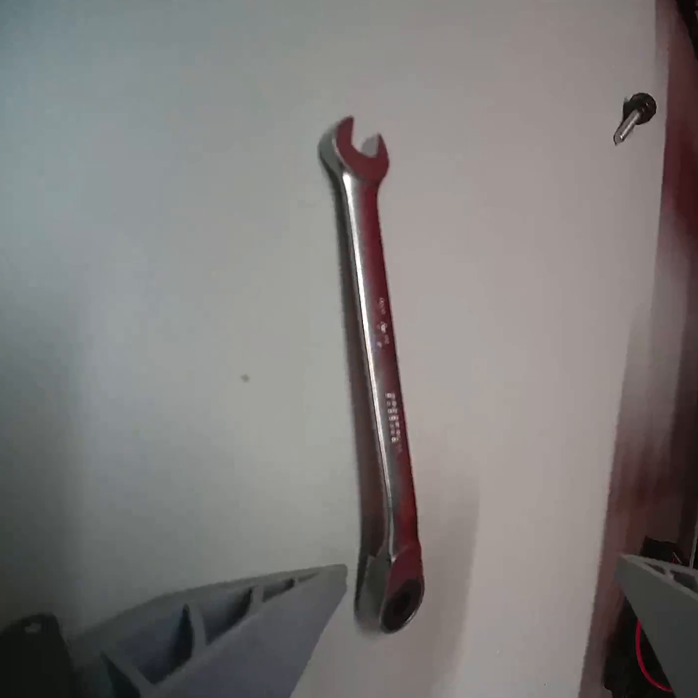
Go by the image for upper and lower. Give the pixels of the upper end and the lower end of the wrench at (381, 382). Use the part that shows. (353, 116) and (412, 628)
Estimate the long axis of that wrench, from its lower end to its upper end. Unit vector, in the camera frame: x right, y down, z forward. [-0.11, -0.99, -0.02]
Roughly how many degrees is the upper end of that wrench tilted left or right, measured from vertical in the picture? Left by 7°.
